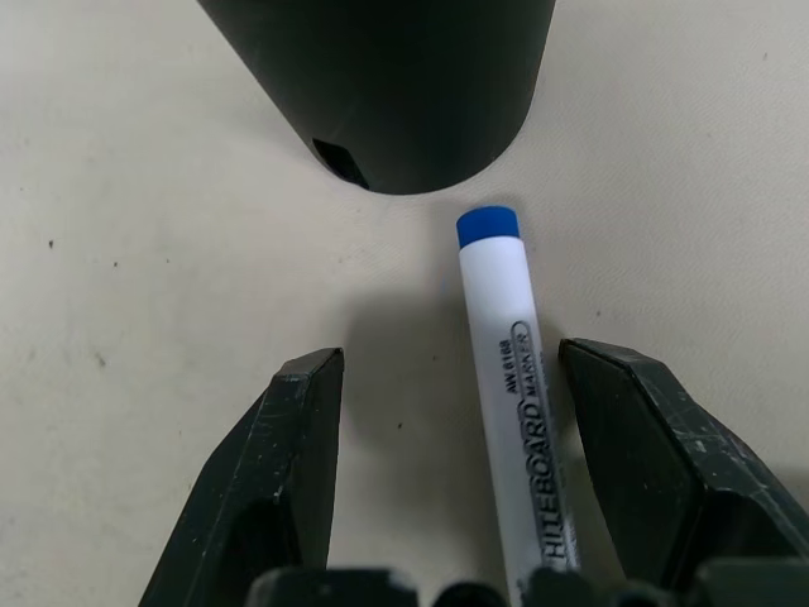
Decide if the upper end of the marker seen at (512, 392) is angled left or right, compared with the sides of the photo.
left

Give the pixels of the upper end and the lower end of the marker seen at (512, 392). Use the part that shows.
(484, 207) and (544, 605)

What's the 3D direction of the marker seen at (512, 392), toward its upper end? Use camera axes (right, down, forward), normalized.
x=-0.09, y=-0.95, z=0.31

